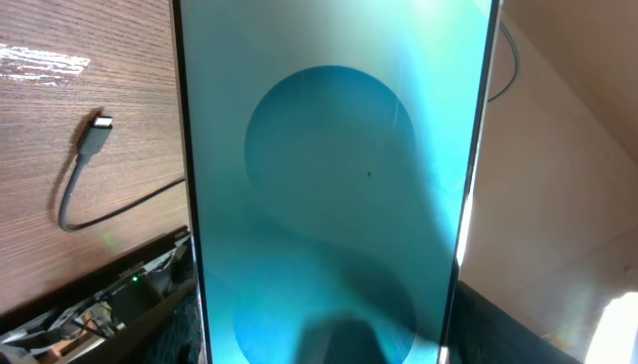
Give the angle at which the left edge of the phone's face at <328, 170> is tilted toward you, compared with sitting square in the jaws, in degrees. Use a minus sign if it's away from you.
0
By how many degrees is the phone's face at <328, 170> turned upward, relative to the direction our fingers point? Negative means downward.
10
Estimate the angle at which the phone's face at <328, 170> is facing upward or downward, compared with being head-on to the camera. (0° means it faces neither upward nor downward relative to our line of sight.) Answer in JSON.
{"direction": "down", "degrees": 14}
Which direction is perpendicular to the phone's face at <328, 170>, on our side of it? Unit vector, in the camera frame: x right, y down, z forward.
(-0.02, 0.28, -0.96)
